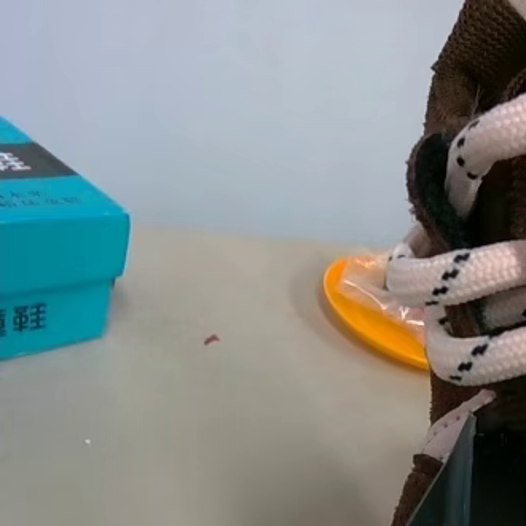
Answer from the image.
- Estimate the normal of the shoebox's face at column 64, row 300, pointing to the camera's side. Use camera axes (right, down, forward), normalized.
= x=0.60, y=0.57, z=-0.57
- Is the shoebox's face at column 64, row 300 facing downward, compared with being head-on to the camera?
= yep
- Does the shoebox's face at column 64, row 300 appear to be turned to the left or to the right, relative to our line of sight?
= right
